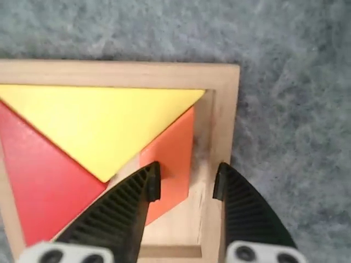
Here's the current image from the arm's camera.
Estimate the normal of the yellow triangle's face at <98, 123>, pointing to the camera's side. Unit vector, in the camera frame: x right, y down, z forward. (0.01, 0.37, -0.93)
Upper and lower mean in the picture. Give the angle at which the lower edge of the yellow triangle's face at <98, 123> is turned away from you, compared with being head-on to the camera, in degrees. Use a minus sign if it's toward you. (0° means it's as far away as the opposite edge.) 21
